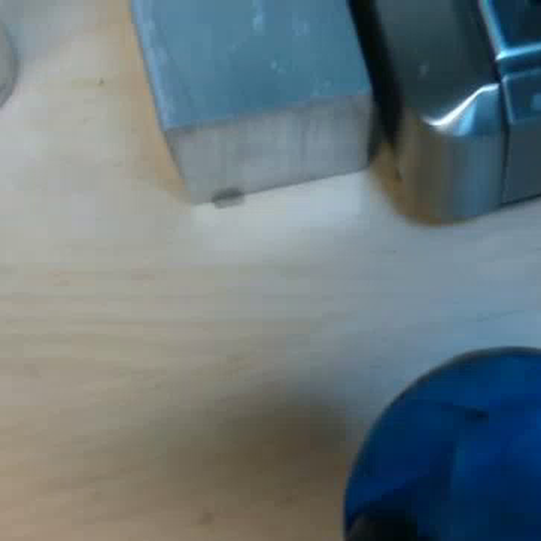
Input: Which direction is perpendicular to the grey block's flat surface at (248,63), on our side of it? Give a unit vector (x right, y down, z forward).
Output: (-0.06, -0.26, -0.96)
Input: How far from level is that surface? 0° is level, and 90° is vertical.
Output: 0 degrees
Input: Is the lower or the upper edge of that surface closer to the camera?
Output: lower
